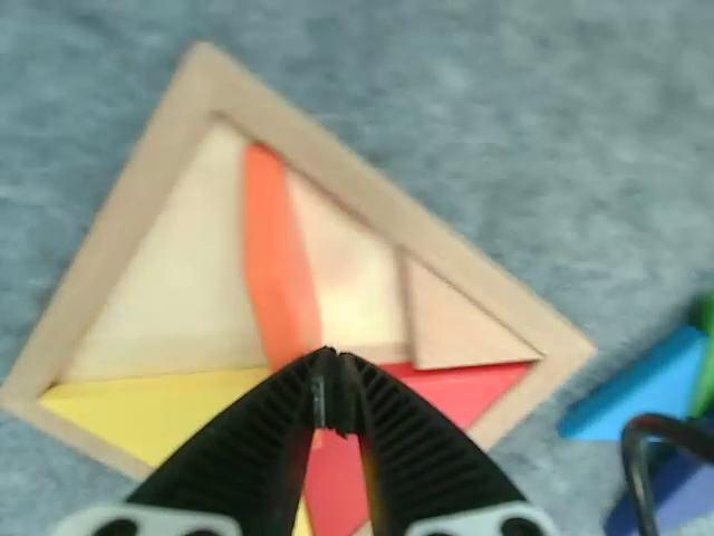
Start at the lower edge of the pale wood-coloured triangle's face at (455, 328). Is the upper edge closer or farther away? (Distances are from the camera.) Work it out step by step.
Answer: Normal (right, down, forward): (-0.03, 0.33, -0.94)
Result: Closer
